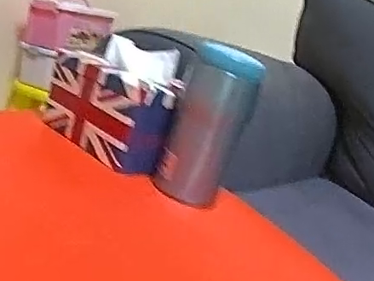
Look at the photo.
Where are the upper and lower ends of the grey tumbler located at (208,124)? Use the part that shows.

(234,47) and (181,203)

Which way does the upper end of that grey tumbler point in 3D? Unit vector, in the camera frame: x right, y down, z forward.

x=0.31, y=-0.92, z=-0.23

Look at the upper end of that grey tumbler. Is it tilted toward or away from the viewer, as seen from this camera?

toward

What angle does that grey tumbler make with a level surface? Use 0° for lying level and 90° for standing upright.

89°

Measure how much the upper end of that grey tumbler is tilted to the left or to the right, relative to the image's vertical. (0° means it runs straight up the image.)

right by 19°

